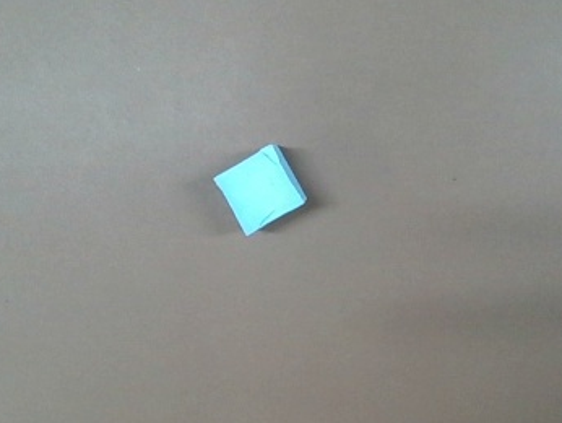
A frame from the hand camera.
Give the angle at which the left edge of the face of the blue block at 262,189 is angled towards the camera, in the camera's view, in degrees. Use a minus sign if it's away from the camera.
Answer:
-5
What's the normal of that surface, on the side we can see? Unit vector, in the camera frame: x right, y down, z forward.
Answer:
(-0.06, 0.00, -1.00)
